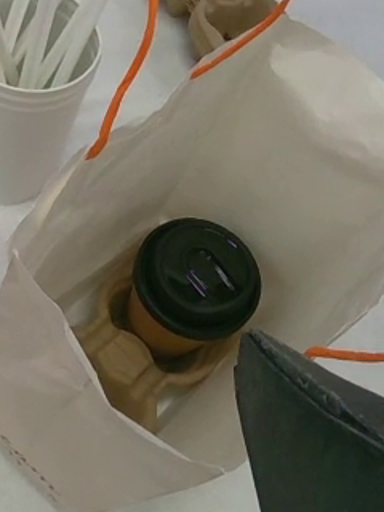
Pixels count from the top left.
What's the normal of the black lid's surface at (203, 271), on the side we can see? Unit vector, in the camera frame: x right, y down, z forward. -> (0.27, -0.51, -0.82)
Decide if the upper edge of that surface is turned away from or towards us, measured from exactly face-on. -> away
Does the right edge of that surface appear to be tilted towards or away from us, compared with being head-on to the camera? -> away
